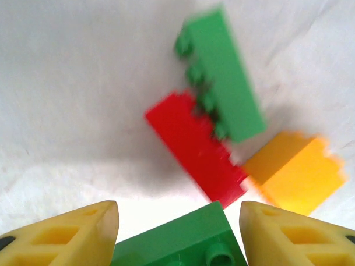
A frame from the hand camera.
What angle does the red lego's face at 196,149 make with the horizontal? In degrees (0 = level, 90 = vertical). 0°
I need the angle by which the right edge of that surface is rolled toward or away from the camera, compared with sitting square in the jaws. away from the camera by 6°
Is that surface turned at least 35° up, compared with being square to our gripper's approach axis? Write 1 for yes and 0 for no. 0
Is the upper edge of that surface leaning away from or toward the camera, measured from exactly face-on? toward the camera
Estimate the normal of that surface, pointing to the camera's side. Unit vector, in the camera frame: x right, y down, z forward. (0.10, 0.14, -0.98)
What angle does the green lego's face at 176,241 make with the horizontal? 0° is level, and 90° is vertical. 88°
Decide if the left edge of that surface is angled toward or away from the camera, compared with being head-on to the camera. away from the camera
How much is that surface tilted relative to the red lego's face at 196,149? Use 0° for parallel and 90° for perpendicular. 88°
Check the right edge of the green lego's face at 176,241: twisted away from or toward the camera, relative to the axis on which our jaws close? toward the camera
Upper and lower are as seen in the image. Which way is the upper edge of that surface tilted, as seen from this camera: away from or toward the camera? away from the camera
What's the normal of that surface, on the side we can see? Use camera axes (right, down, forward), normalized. (-0.38, -0.90, -0.21)
